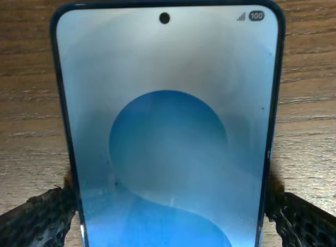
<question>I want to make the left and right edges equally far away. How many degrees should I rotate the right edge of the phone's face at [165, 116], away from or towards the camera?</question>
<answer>Turn it 4° away from the camera.</answer>
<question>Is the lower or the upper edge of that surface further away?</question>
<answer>The lower edge.</answer>
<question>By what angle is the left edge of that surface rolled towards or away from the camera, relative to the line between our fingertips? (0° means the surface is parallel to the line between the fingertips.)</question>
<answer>1° away from the camera.</answer>
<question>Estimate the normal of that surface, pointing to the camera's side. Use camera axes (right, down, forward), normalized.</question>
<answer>x=-0.05, y=0.26, z=-0.96</answer>
